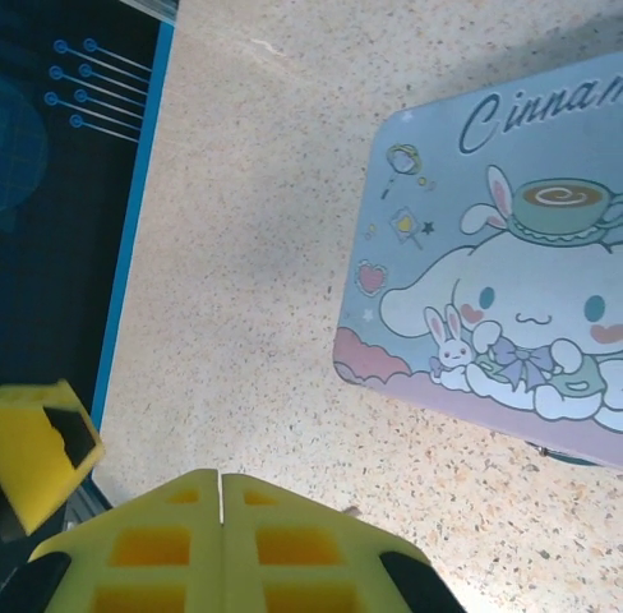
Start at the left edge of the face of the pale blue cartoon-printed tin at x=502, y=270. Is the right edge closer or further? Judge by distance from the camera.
closer
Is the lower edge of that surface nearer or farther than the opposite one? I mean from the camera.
nearer
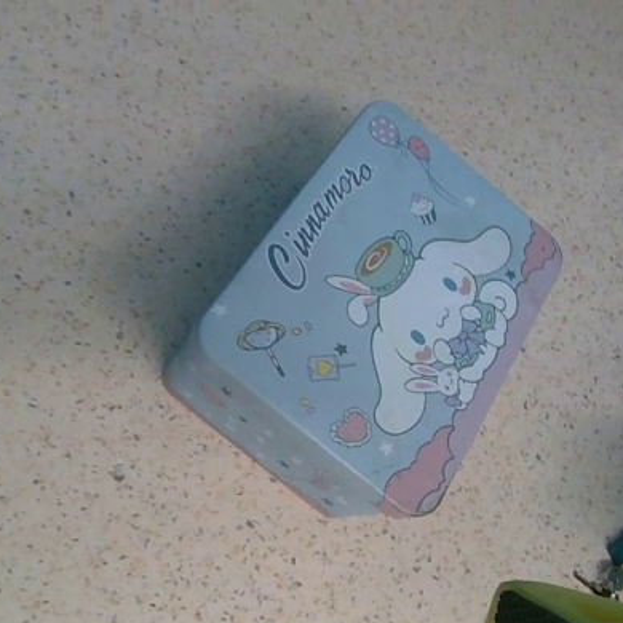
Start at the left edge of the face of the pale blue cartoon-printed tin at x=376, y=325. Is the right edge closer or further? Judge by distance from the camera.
further
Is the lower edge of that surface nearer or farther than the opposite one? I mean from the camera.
nearer
